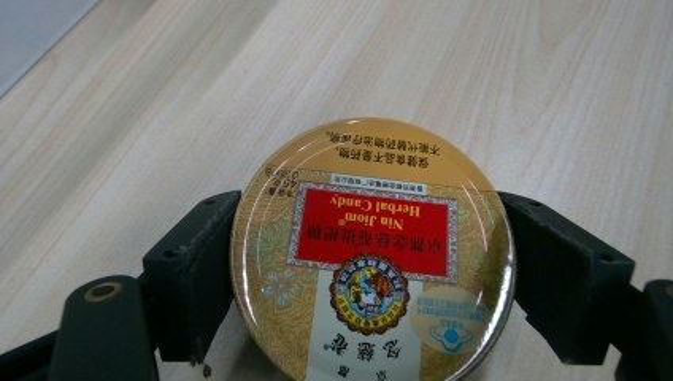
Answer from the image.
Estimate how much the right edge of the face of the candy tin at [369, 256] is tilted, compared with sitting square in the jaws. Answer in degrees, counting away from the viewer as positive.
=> 2
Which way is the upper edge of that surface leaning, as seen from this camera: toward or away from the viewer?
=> Away from the viewer.
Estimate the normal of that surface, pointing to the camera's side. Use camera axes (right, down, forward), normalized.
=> x=0.03, y=-0.35, z=-0.94
